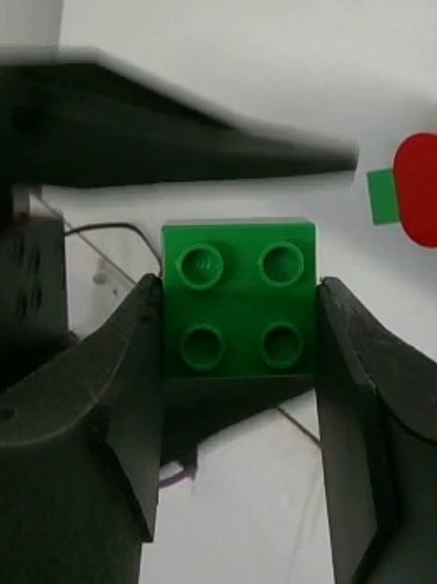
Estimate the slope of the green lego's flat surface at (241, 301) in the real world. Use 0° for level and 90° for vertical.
51°
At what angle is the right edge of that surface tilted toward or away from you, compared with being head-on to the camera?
2° away
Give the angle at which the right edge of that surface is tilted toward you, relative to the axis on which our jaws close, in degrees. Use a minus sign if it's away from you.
-2
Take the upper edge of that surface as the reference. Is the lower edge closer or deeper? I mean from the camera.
deeper
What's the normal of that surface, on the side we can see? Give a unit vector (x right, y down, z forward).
x=-0.01, y=0.19, z=-0.98
